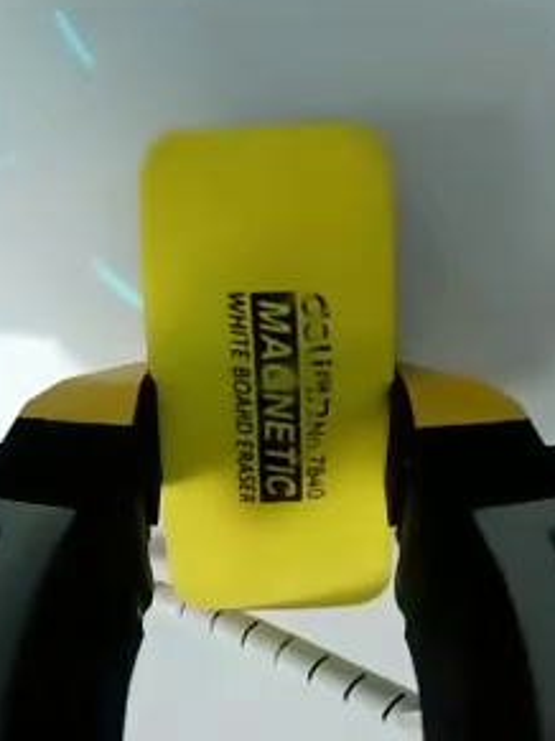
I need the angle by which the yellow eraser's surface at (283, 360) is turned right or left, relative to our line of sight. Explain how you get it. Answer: Normal (right, down, forward): (0.04, 0.26, -0.97)
Result: 3 degrees right
